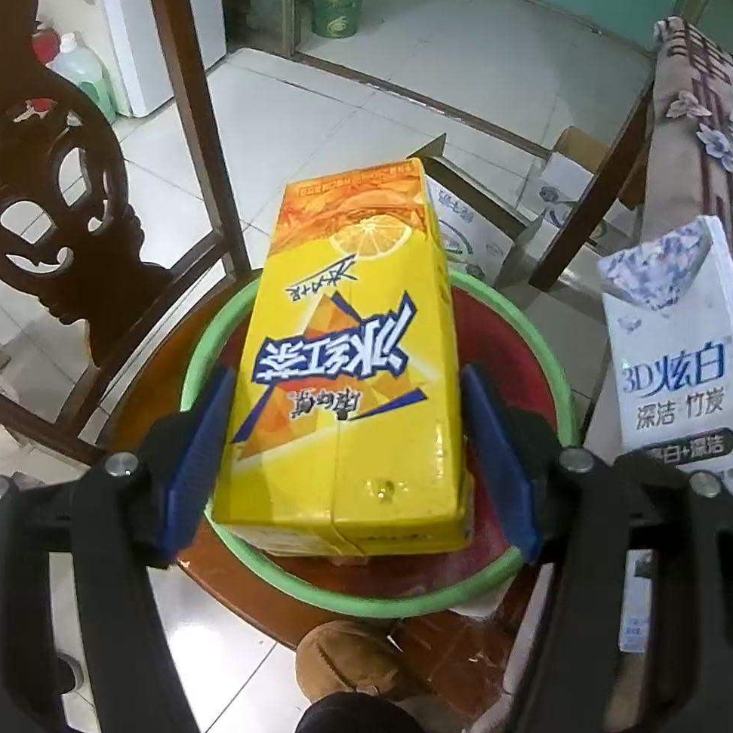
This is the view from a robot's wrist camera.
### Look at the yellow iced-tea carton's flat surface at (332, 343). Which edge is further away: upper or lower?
Upper

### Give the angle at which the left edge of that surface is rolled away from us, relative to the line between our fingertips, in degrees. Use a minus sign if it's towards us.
17

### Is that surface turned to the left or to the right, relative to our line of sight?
Left

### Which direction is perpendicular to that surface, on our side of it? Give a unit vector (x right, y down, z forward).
[-0.25, -0.53, -0.81]

